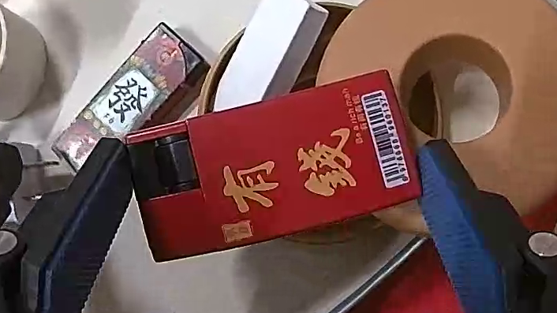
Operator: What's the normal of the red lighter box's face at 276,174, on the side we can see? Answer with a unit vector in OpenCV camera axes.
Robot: [-0.03, -0.08, -1.00]
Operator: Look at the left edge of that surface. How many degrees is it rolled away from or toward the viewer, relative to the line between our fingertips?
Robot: away from the viewer by 2°
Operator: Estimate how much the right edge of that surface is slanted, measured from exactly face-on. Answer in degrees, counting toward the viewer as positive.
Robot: 2
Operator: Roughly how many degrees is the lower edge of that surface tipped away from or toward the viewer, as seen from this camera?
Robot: toward the viewer by 2°
